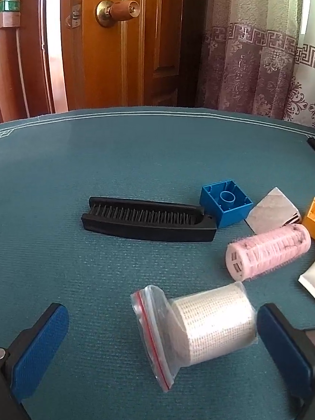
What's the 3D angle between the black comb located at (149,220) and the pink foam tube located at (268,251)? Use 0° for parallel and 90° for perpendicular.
28°
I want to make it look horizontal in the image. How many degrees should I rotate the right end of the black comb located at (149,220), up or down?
turn it 6° up
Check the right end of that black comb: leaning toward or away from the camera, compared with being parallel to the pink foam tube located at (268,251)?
toward the camera
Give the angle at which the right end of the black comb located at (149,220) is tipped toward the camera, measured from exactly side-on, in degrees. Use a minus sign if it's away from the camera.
7
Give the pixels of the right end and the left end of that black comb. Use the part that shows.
(216,227) and (81,213)
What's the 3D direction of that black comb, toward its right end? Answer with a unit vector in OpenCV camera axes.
[0.99, 0.10, -0.08]
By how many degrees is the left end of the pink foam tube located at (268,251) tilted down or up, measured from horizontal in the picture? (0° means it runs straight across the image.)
24° down
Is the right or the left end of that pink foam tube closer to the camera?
the left end
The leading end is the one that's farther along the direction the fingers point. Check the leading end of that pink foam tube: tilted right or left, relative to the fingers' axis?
right
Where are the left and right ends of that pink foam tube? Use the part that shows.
(227,269) and (308,232)
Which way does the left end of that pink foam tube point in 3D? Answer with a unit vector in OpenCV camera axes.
[-0.94, 0.26, -0.23]
